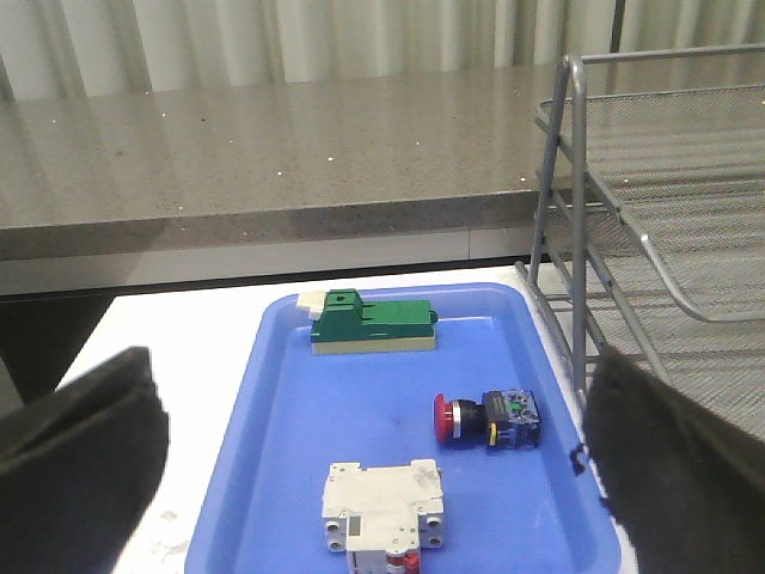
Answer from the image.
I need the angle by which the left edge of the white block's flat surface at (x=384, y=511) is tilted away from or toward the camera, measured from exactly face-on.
away by 5°
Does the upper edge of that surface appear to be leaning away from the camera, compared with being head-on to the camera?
yes
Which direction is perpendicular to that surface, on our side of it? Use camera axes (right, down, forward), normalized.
[-0.07, -0.83, -0.55]
